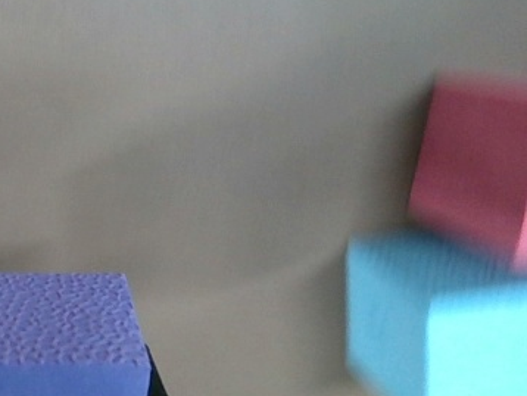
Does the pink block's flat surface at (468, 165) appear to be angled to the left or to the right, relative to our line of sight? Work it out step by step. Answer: Normal (right, down, forward): x=-0.89, y=-0.03, z=-0.46
Result: left
